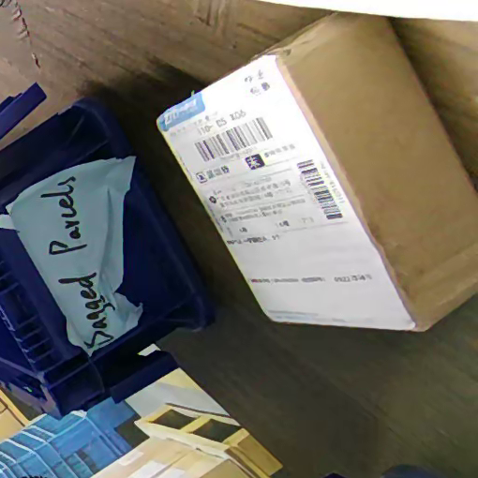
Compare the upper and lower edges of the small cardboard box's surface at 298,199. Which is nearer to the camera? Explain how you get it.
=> Normal (right, down, forward): x=-0.63, y=0.48, z=-0.60
Result: Upper.
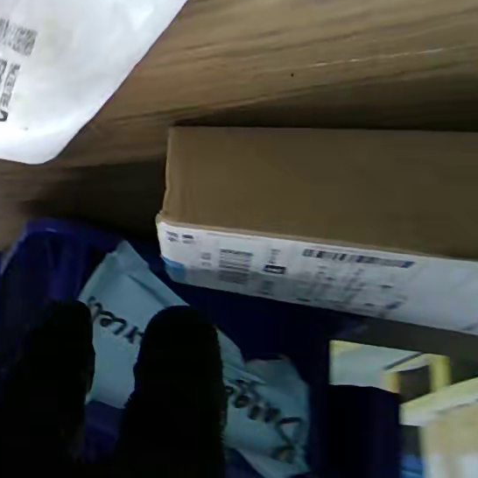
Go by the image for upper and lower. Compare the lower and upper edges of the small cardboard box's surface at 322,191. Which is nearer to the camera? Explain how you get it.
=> Normal (right, down, forward): x=0.07, y=-0.49, z=-0.87
Result: Lower.
